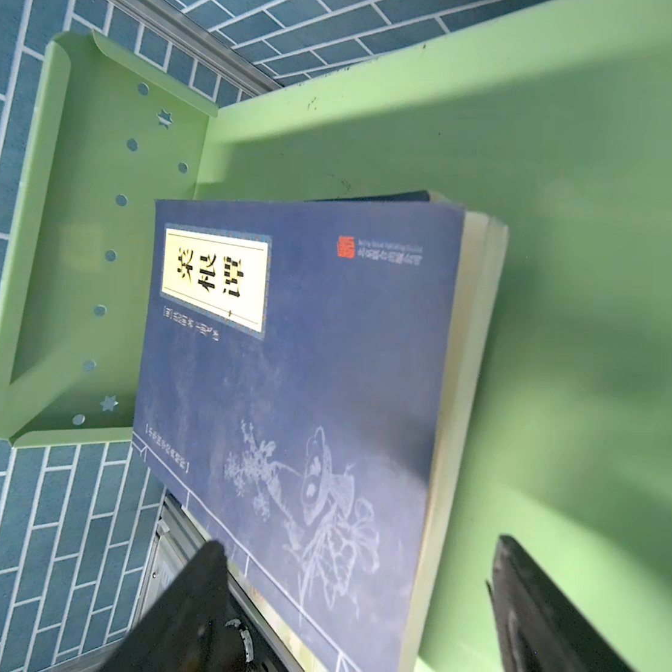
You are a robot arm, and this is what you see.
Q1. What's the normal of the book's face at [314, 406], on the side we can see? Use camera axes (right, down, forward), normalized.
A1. (-0.72, -0.02, -0.70)

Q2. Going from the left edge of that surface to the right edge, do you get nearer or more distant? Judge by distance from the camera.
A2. Nearer

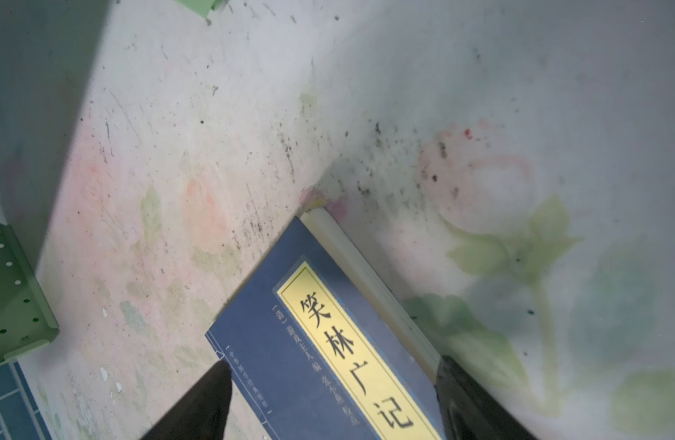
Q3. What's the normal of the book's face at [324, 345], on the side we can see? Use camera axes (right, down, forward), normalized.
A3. (-0.46, 0.16, -0.87)

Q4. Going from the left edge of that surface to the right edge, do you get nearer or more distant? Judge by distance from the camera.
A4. Nearer

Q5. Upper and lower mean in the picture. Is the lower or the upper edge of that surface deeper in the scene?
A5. Lower

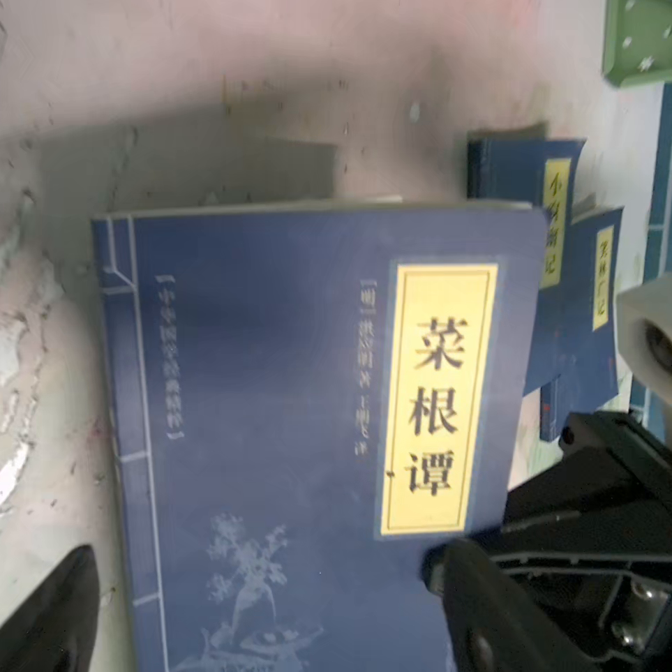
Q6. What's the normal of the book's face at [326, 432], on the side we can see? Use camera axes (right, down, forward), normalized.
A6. (0.21, 0.36, -0.91)

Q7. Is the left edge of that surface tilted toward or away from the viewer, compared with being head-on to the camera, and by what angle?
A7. Toward by 12°

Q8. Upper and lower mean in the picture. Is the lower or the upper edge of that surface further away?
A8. Lower

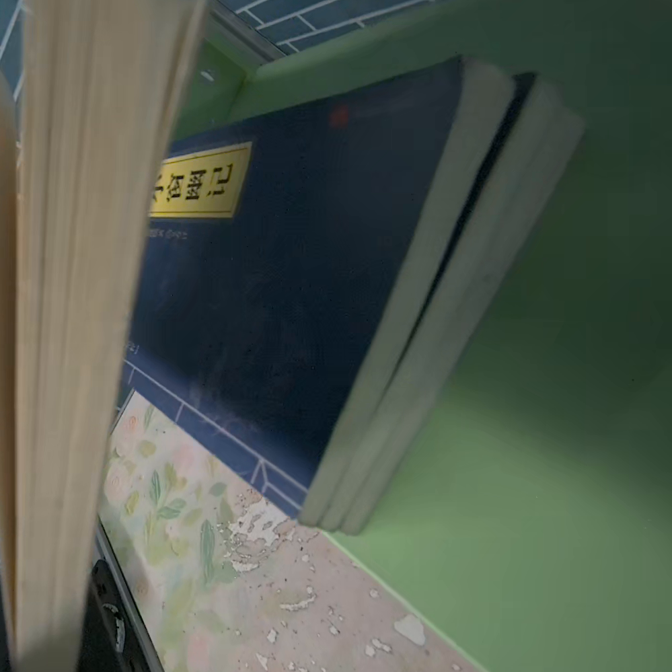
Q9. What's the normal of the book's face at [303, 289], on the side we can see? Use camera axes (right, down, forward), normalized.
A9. (-0.61, -0.22, -0.76)

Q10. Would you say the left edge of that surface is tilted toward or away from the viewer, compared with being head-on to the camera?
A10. Away

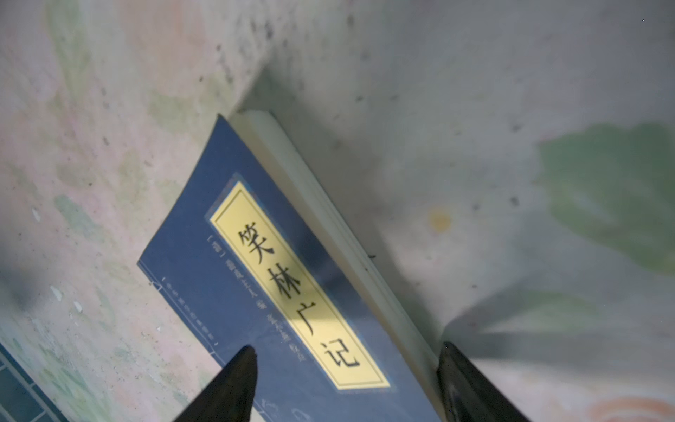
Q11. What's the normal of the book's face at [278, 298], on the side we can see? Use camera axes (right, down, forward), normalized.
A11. (-0.40, 0.32, -0.86)

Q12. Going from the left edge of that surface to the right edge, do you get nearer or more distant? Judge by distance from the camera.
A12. Nearer

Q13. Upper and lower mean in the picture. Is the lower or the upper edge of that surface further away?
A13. Lower

